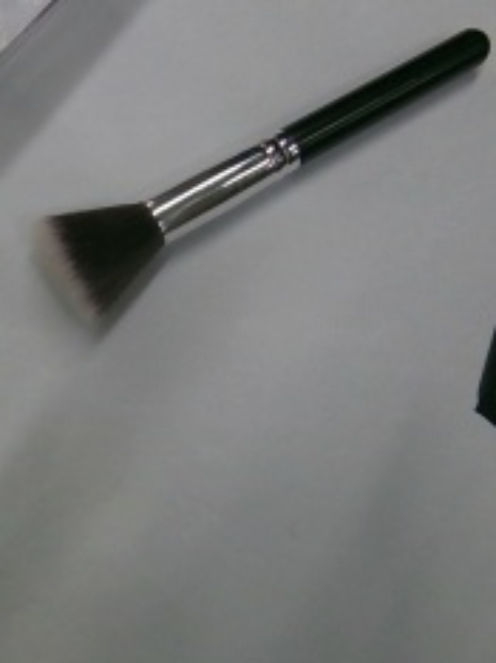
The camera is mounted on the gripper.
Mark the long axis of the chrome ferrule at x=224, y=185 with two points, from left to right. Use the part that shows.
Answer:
x=155, y=222 and x=296, y=146
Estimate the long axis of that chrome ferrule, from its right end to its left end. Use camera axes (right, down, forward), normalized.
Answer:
(-0.79, 0.49, -0.36)
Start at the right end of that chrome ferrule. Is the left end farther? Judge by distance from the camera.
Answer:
no
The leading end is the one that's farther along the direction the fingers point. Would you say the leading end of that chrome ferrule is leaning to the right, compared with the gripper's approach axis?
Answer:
yes
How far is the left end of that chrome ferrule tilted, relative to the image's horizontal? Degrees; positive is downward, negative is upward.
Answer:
28
